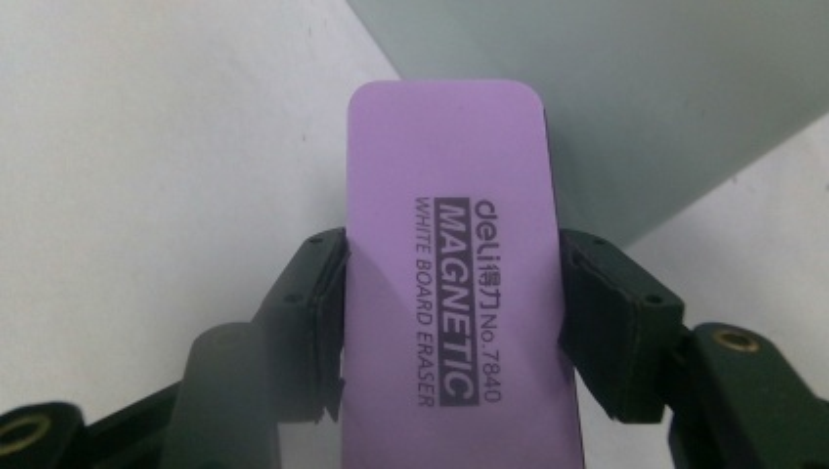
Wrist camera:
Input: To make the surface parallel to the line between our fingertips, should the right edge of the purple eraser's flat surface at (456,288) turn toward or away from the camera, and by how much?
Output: turn it 2° away from the camera
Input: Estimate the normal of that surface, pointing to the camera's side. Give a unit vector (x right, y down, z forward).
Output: (-0.02, -0.24, -0.97)
